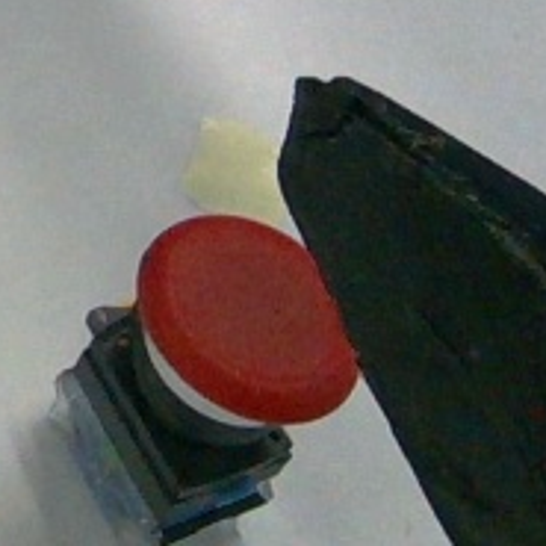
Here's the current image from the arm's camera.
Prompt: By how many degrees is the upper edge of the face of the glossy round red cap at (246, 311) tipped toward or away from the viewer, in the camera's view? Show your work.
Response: Normal (right, down, forward): x=0.32, y=-0.51, z=-0.80
Result: away by 30°

